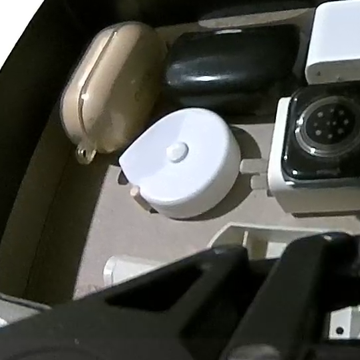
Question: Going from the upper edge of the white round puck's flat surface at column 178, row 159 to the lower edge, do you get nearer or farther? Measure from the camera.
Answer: Nearer.

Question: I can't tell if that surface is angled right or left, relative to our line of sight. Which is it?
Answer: Left.

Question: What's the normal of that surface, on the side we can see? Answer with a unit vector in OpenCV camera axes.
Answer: [-0.45, -0.46, -0.76]

